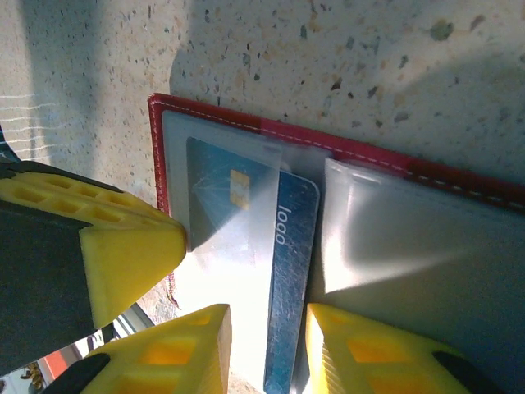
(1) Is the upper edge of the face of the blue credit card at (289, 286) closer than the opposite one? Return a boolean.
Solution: True
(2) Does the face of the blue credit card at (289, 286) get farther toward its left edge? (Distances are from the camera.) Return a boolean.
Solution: True
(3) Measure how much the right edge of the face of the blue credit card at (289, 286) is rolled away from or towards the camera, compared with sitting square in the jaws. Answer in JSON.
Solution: {"direction": "towards", "degrees": 42}
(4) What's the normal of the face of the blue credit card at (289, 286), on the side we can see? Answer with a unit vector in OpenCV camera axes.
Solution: [-0.67, 0.25, -0.69]
